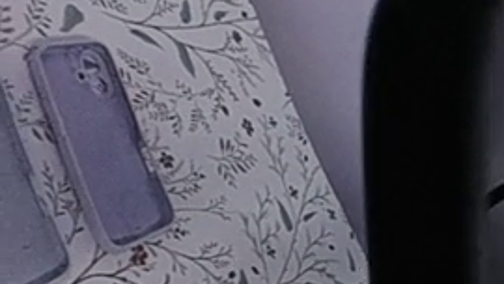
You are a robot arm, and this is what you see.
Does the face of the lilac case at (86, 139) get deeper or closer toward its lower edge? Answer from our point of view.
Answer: closer
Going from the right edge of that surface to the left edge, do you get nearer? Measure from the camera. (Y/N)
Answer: Y
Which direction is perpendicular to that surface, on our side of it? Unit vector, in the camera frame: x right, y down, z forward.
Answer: [0.73, -0.45, -0.52]
